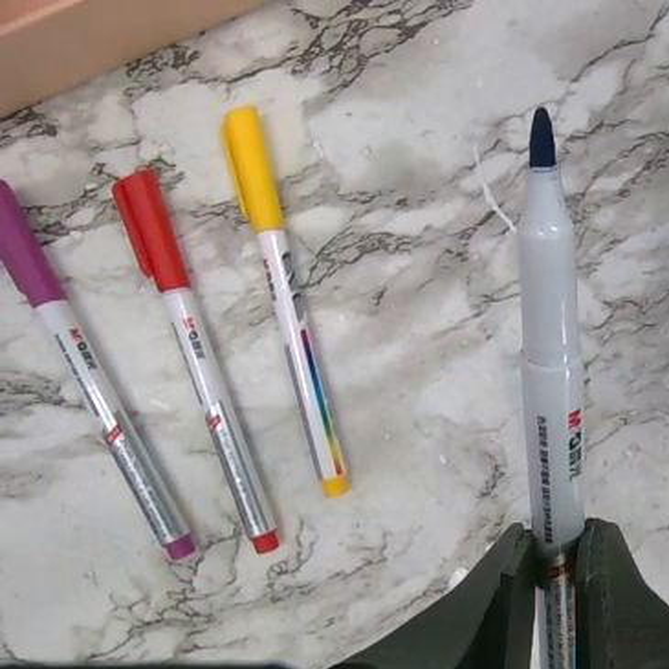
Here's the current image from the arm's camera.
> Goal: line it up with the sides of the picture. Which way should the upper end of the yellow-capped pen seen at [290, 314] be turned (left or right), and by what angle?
Turn it right by 14°.
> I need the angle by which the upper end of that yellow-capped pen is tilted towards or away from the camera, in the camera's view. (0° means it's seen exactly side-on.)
Away by 5°.
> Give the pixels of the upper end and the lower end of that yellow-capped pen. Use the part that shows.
[237, 108] and [337, 495]
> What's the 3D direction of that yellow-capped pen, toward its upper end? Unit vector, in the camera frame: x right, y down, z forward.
(-0.21, -0.98, 0.05)
